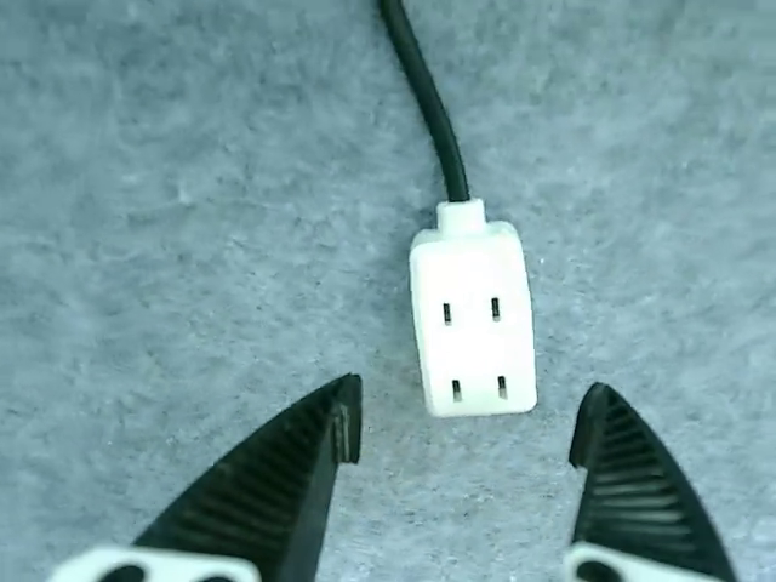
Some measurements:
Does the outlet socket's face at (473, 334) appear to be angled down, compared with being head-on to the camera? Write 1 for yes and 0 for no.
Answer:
1
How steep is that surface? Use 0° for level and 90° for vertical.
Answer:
9 degrees
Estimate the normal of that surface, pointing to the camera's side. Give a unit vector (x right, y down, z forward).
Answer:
(-0.11, 0.29, -0.95)
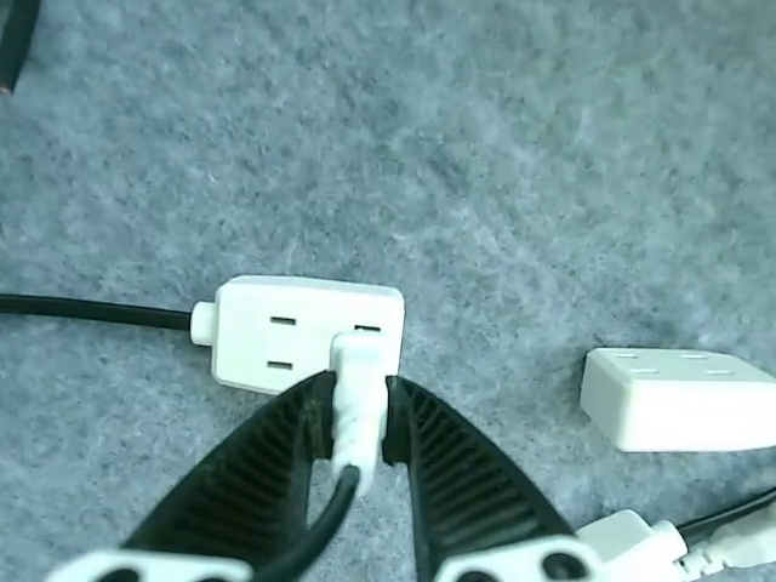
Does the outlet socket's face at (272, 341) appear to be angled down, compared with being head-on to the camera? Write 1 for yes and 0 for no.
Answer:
1
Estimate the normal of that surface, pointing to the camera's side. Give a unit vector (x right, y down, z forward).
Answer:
(-0.01, 0.10, -1.00)
